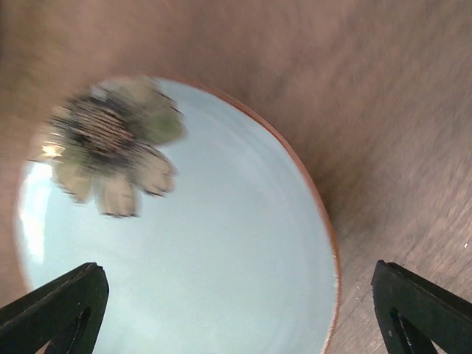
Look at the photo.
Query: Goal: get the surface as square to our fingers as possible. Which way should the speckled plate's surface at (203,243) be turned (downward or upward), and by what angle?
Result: Turn it 16° down
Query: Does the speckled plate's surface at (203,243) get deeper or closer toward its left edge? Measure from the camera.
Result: Deeper
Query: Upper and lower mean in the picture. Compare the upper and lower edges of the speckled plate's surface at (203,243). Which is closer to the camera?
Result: Upper
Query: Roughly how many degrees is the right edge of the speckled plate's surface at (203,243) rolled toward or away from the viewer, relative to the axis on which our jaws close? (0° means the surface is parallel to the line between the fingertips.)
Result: 20° toward
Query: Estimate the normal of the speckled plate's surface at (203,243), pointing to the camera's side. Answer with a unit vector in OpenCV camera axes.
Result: [-0.36, 0.15, -0.92]
